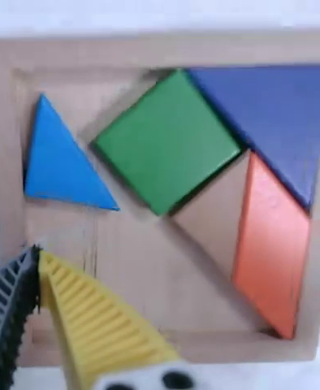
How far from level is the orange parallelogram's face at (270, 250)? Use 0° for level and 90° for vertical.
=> 3 degrees.
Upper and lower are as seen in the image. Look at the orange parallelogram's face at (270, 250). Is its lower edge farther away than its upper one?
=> Yes.
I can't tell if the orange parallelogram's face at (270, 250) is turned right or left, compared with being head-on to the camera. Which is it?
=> Right.
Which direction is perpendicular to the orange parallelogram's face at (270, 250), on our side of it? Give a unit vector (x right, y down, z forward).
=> x=0.27, y=0.28, z=-0.92
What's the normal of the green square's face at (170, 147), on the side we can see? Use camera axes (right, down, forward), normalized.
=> x=0.23, y=0.24, z=-0.94
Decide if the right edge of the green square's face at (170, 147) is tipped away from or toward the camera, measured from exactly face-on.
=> Away.
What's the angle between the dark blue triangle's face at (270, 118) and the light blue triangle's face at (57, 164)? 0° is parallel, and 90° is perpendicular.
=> 2 degrees.
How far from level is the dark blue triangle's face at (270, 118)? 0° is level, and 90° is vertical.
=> 2 degrees.
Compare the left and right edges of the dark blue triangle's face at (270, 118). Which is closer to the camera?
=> Left.
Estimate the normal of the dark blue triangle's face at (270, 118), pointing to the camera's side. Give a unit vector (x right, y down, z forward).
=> x=0.26, y=0.22, z=-0.94
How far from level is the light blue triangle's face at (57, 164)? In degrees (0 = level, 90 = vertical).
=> 2 degrees.
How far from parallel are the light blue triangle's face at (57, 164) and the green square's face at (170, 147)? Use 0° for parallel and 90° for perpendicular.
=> 2 degrees.
